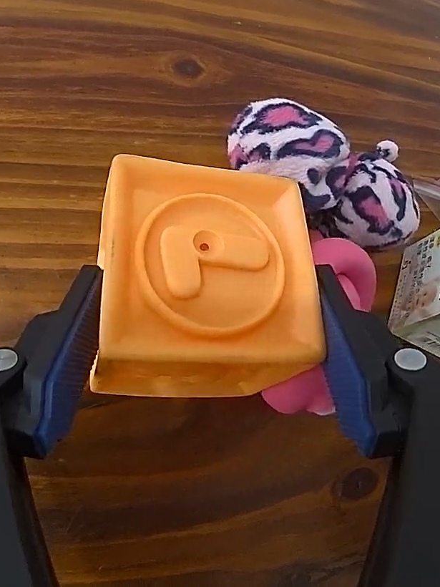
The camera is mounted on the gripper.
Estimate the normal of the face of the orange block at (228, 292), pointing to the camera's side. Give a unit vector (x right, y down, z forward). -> [0.29, -0.27, -0.92]
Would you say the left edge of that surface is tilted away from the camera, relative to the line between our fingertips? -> No
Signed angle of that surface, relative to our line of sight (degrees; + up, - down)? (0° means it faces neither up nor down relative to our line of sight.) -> 17
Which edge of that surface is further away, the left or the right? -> The right edge
